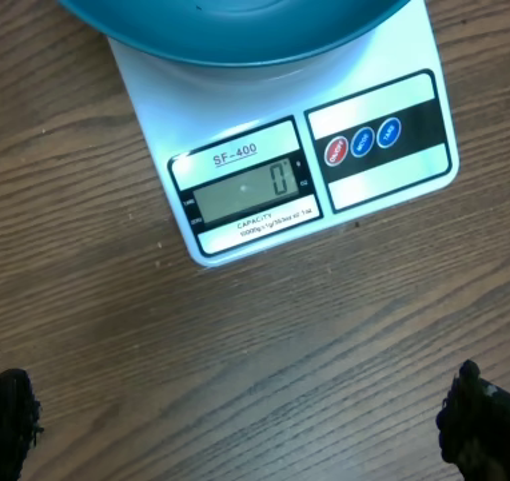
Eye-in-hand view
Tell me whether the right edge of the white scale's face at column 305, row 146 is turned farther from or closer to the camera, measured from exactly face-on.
Farther.

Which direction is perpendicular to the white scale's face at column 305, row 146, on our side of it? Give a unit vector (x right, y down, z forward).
[0.08, 0.24, -0.97]

